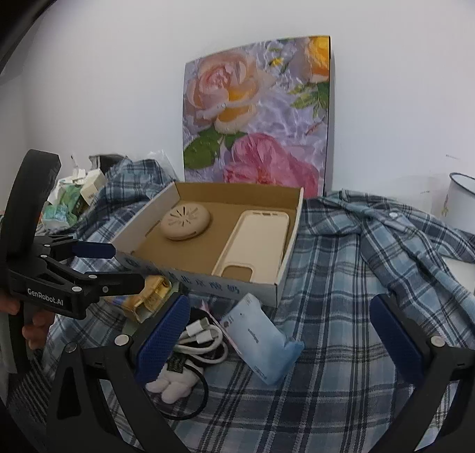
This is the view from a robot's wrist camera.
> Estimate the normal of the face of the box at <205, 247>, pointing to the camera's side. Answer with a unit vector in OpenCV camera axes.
[-0.17, -0.78, -0.60]
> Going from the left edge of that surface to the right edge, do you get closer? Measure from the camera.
yes
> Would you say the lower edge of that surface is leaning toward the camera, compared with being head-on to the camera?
yes
